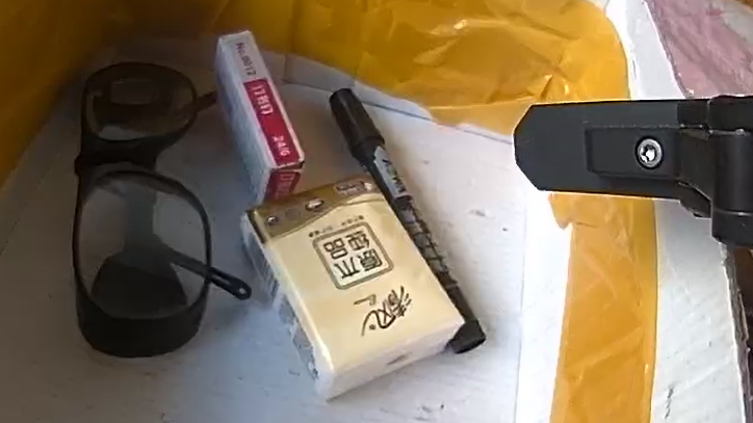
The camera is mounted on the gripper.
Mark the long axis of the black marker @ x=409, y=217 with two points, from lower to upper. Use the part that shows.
x=484, y=344 and x=333, y=92
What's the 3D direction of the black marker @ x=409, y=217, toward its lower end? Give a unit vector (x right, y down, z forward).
(0.44, 0.77, -0.46)
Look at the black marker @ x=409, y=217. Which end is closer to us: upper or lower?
lower
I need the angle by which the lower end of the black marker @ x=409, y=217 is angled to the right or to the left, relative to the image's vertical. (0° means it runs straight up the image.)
31 degrees right
